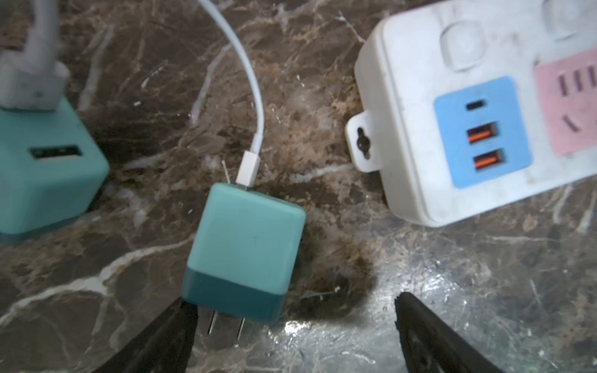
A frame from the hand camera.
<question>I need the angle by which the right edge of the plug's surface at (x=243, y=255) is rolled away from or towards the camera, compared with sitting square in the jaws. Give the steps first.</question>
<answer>Normal (right, down, forward): x=0.10, y=-0.02, z=-0.99
Line between the fingertips: x=1.00, y=0.00, z=0.02
Result: away from the camera by 4°</answer>
